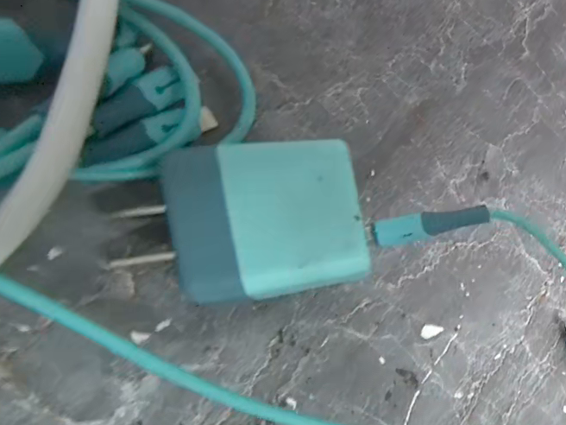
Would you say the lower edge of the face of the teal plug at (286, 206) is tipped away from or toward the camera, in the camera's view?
Toward
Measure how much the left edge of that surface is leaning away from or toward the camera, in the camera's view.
4° toward
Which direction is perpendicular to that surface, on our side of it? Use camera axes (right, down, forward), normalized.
x=0.07, y=-0.24, z=-0.97
